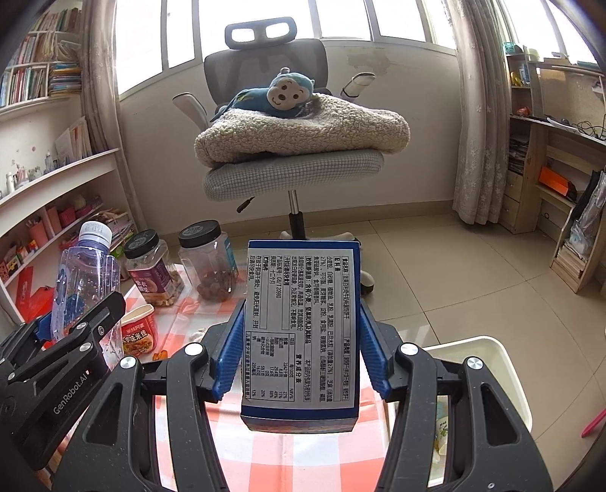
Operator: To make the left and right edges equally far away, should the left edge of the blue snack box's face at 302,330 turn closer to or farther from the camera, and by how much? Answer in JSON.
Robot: {"turn": "closer", "degrees": 1}
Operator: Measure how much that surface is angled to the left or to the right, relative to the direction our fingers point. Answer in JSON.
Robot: {"direction": "left", "degrees": 1}
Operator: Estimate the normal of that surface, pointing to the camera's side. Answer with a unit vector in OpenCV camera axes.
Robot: x=-0.02, y=-0.38, z=-0.92
